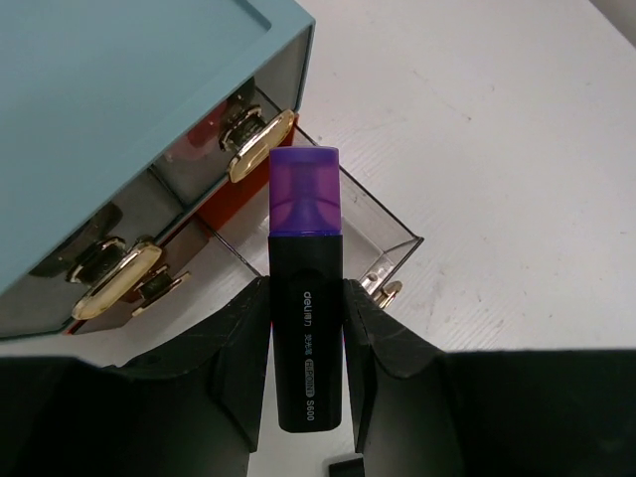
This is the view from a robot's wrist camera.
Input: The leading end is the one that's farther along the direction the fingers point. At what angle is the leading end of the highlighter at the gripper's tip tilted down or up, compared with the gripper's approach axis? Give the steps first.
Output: Ends: upper column 305, row 147; lower column 307, row 431
Axis, lower to upper (right, down, forward): (0.00, -1.00, 0.06)
Fingers: (0.00, -0.77, 0.64)
Result: up by 37°
